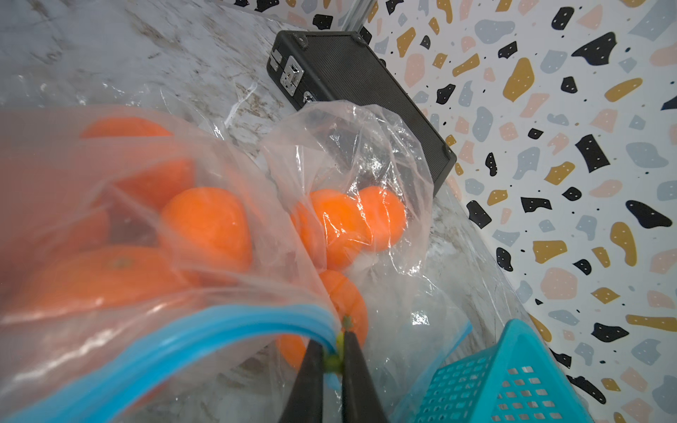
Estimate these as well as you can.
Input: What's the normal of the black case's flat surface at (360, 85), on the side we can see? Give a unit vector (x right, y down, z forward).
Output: x=0.52, y=-0.43, z=-0.74
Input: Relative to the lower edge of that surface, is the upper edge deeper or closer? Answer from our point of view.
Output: deeper
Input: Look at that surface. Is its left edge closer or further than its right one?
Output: closer
